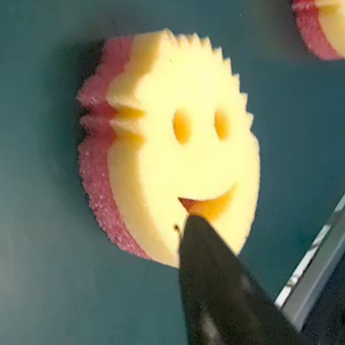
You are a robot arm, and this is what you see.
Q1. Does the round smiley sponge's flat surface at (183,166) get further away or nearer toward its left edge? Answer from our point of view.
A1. nearer

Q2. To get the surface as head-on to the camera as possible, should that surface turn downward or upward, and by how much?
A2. turn it 6 degrees up

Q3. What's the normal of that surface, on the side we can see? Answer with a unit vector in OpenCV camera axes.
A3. (0.80, 0.07, -0.60)

